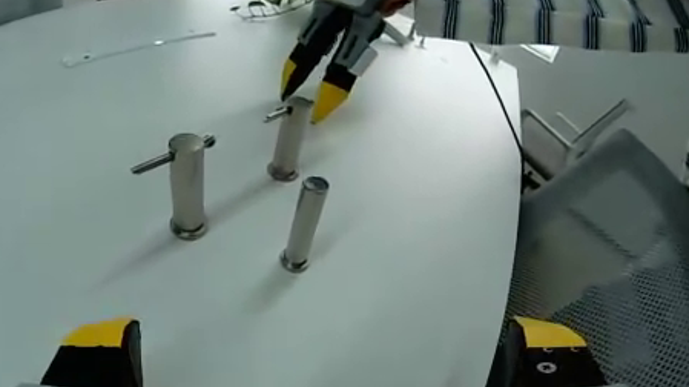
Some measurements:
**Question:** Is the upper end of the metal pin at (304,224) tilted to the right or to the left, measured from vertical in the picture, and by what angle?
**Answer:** 15° to the right

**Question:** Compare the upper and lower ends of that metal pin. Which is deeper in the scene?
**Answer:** the lower end

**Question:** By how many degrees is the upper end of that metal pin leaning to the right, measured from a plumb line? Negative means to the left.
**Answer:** -1

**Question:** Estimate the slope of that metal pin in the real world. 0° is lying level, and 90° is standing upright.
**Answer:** 89°

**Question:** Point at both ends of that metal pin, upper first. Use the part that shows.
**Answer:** (317,176) and (291,272)

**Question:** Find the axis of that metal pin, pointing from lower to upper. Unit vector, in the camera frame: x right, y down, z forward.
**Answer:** (0.26, -0.74, -0.62)

